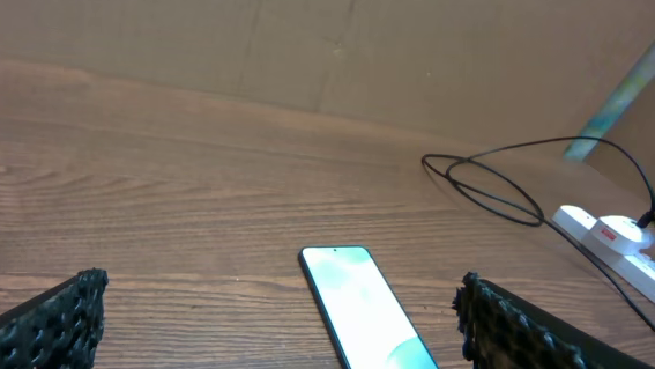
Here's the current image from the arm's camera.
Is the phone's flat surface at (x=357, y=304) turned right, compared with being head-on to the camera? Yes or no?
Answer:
Yes.
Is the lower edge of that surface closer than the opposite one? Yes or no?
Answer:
Yes.
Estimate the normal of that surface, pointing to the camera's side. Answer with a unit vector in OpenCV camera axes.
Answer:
[0.32, -0.79, -0.53]
